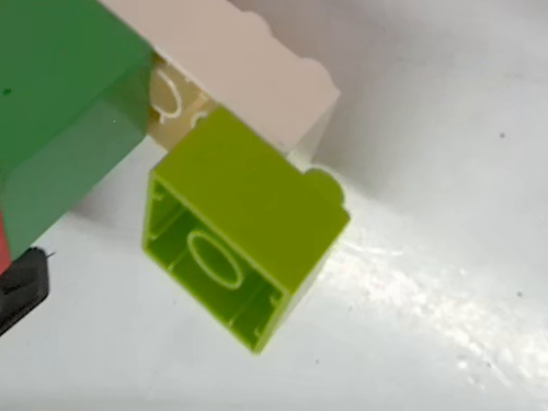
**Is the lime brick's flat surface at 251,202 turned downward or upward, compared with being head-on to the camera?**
up

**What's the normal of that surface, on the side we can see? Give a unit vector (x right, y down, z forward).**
(0.18, -0.35, -0.92)

